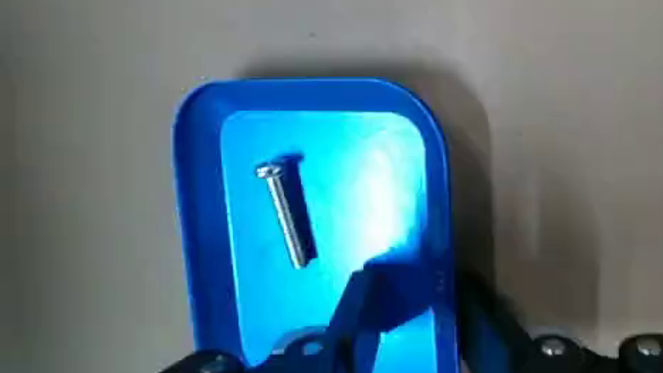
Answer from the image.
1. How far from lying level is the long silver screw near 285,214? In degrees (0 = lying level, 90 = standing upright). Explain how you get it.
Ends: upper 270,162; lower 300,267
Axis, lower to upper (right, down, forward): [-0.26, -0.94, -0.23]
Up: [-0.53, 0.27, -0.80]
Result: 4 deg.
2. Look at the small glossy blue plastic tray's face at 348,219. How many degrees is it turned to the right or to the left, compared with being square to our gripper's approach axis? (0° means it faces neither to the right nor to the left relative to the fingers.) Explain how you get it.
Normal (right, down, forward): [-0.52, 0.27, -0.81]
Fingers: [0.22, -0.26, 0.94]
Result: 19 deg left.
